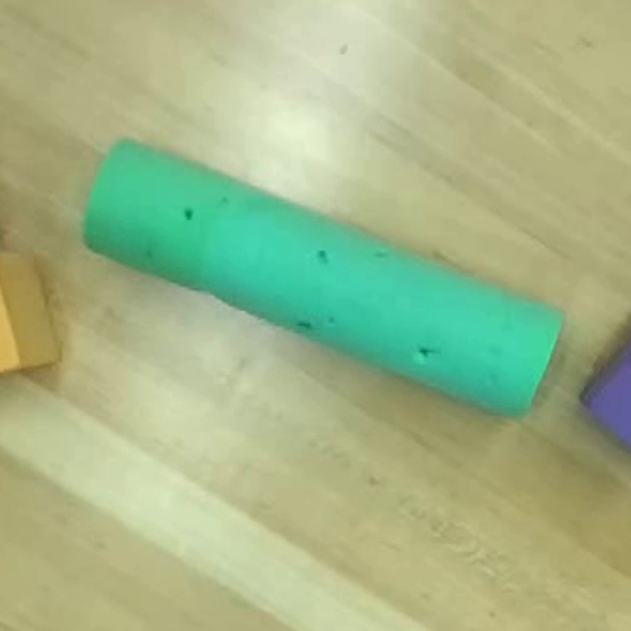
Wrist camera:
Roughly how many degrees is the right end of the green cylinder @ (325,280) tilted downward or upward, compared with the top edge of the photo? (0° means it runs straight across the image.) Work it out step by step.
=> Ends: right (543,377); left (96,178)
Result: down by 24 deg
